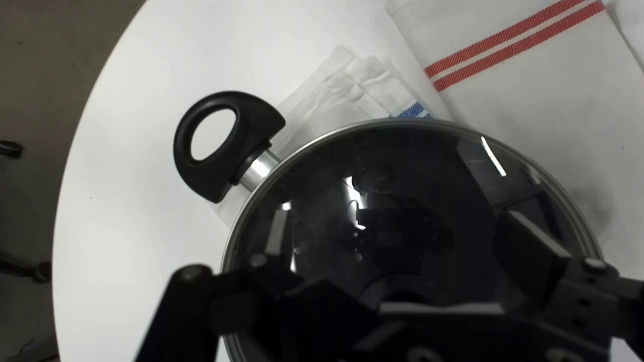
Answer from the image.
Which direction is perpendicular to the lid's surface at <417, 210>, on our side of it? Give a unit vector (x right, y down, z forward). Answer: (-0.13, -0.12, -0.98)
